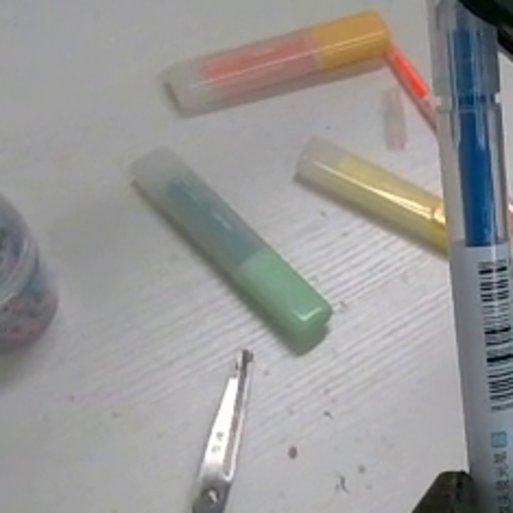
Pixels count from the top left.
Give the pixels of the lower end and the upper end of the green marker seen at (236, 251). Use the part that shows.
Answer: (322, 337) and (143, 156)
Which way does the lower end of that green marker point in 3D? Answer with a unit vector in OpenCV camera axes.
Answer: [0.65, 0.68, -0.35]
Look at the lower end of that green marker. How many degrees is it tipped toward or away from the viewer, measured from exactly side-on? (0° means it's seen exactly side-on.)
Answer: 22° toward
